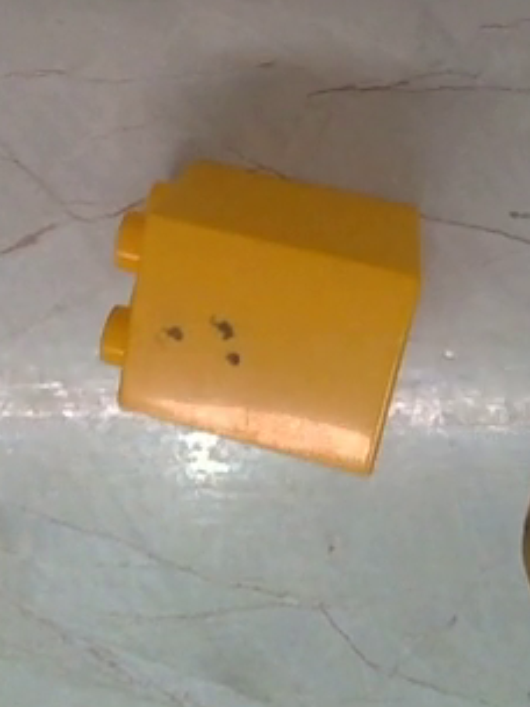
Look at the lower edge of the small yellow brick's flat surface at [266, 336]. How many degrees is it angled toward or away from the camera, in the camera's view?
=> 24 deg away.
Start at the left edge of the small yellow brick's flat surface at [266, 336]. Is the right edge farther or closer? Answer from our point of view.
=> Closer.
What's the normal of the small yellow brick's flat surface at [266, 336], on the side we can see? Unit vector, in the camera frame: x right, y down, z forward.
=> x=-0.15, y=0.42, z=-0.89
